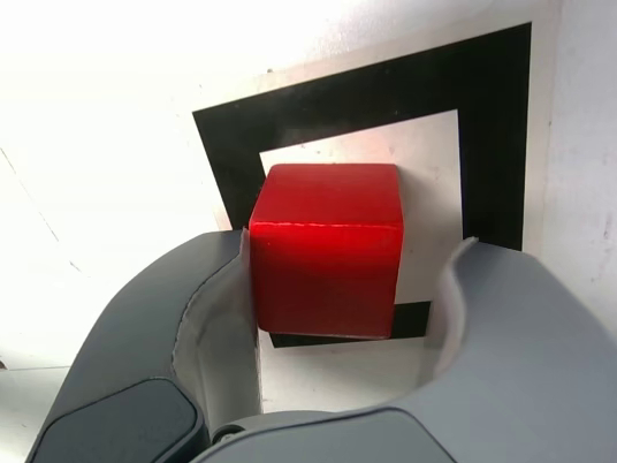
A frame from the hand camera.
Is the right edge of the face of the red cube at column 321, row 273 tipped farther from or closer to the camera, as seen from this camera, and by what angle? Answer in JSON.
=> {"direction": "closer", "degrees": 6}
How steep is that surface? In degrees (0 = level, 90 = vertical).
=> 7 degrees
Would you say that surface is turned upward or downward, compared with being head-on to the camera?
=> down
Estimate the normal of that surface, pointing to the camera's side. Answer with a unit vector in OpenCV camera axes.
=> [-0.12, 0.39, -0.91]
